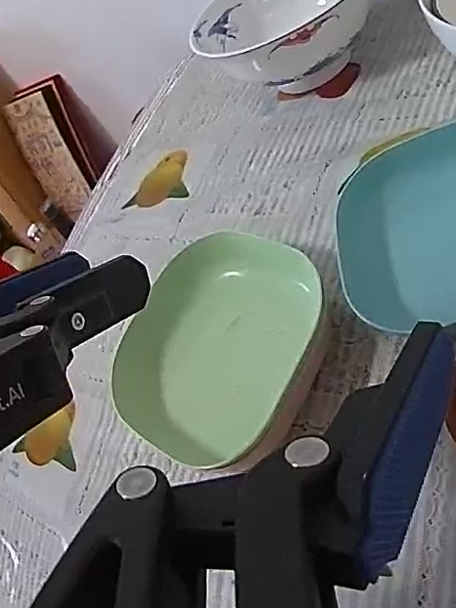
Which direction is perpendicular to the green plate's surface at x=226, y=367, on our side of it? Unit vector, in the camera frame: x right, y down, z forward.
(-0.58, -0.47, -0.67)
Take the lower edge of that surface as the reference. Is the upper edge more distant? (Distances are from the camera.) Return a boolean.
True
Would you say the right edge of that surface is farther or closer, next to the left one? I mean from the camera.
Closer
